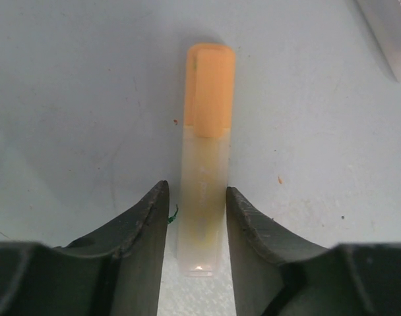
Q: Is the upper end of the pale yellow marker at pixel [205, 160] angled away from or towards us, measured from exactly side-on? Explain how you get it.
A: Ends: upper [215, 44]; lower [195, 275]
Axis, lower to upper (right, down, forward): [0.08, -0.97, -0.22]
Result: towards us
